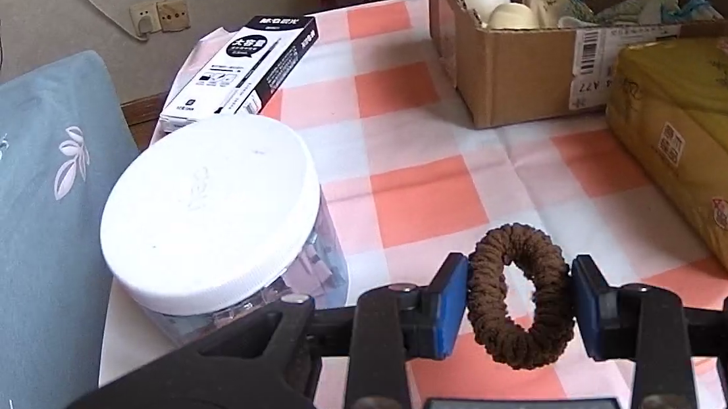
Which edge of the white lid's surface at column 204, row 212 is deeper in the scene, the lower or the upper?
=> upper
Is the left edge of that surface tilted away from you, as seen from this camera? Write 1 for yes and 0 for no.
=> 1
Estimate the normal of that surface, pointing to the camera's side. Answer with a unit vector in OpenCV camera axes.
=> [-0.15, -0.67, -0.73]
